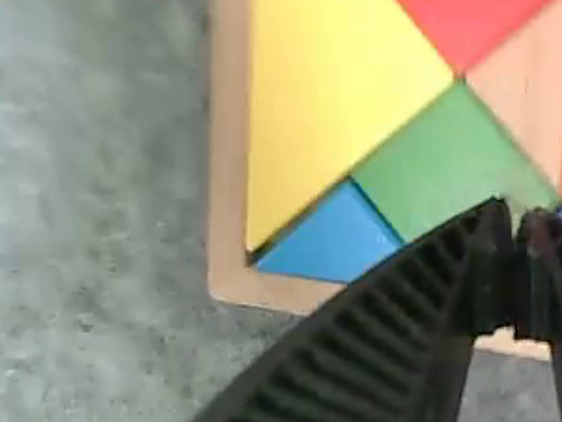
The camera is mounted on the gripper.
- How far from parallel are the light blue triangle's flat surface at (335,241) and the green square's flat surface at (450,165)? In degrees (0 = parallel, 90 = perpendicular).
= 2 degrees.
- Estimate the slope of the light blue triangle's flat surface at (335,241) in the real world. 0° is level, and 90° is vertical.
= 1 degree.
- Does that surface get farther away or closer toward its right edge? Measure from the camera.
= Closer.
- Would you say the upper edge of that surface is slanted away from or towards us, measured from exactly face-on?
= Towards us.
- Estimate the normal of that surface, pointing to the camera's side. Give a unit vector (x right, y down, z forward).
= x=-0.49, y=0.32, z=-0.81
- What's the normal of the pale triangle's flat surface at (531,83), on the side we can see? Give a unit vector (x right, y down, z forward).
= x=-0.50, y=0.30, z=-0.81
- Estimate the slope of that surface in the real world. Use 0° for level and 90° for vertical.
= 0 degrees.
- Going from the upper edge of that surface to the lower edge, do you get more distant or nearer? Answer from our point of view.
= More distant.
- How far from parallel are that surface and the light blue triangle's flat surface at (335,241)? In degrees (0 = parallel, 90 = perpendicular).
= 1 degree.
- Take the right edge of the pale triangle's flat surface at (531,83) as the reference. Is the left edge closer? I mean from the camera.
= No.
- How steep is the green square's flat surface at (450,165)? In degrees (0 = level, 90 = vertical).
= 1 degree.
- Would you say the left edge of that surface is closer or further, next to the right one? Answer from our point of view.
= Further.
